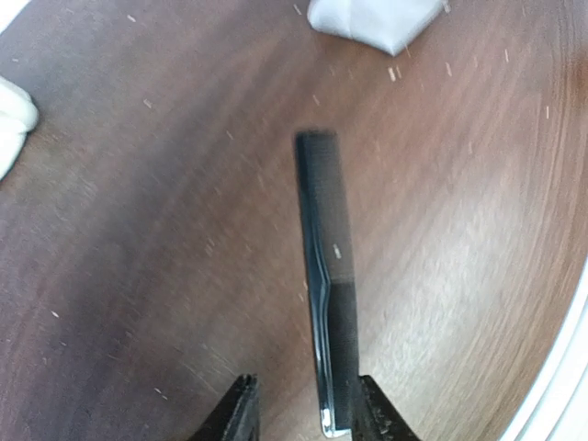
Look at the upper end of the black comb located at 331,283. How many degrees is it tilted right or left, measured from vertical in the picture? left by 5 deg
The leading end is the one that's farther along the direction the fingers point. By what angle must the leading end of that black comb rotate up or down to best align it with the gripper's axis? turn it down by 56 deg
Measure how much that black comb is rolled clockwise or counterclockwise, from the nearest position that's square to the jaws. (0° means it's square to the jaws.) counterclockwise by 6 deg
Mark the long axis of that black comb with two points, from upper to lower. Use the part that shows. 316,130 and 341,436
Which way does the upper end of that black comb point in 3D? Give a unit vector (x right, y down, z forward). (-0.07, -0.98, 0.20)
